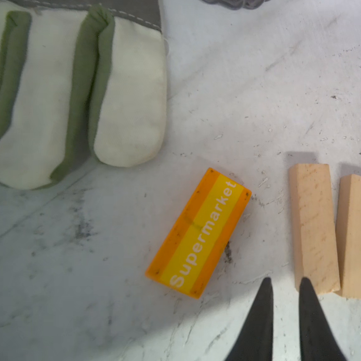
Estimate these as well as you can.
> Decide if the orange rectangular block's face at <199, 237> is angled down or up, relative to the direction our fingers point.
up
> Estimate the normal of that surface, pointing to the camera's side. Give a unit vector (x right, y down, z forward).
[-0.11, -0.16, -0.98]
